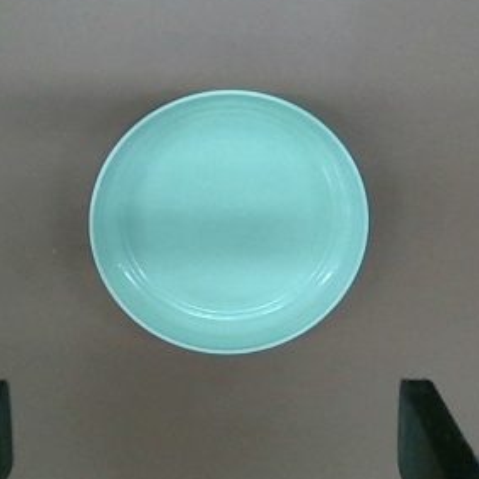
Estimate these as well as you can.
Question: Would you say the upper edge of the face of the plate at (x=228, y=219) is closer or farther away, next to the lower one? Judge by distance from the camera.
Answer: Closer.

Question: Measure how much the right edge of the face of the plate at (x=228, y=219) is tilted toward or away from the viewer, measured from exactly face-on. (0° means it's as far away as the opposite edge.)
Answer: 2° away from the viewer.

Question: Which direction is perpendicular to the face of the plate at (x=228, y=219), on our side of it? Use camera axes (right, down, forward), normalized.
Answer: x=0.04, y=0.35, z=-0.93

